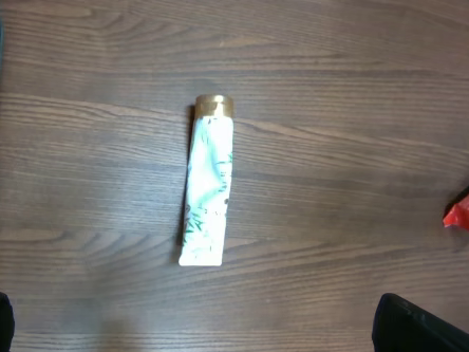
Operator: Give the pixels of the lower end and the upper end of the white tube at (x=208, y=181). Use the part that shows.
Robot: (x=203, y=267) and (x=213, y=95)
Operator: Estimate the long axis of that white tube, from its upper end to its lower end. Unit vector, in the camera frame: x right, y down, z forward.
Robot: [-0.05, 0.99, -0.12]
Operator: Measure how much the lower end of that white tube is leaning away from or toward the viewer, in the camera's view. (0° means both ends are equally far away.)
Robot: 6° toward.
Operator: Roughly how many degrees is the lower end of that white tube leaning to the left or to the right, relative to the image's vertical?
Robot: 3° left.
